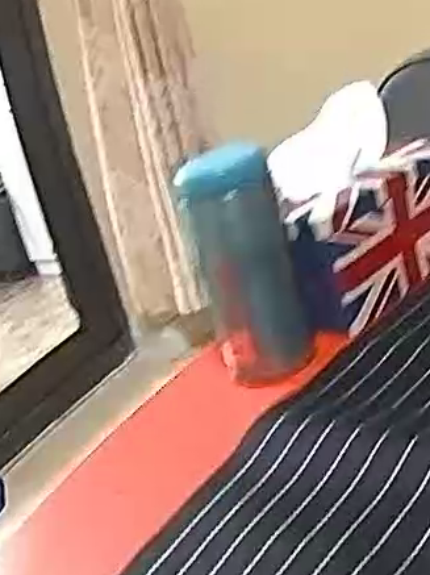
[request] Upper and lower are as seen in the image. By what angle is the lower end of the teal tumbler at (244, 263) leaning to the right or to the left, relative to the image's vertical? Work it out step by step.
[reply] Ends: lower (276, 378); upper (216, 147)
Result: Right by 15 deg.
